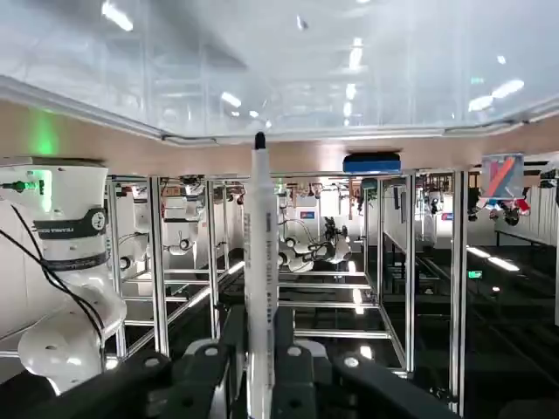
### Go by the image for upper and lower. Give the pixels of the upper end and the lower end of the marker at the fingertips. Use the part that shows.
(259, 132) and (262, 418)

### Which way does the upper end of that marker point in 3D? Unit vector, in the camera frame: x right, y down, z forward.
x=0.00, y=-1.00, z=-0.09

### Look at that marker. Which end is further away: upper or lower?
lower

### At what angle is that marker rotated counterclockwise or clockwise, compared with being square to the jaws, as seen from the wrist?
0°

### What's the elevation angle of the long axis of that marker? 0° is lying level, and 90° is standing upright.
87°

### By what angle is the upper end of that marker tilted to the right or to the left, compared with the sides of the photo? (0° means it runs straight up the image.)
1° left

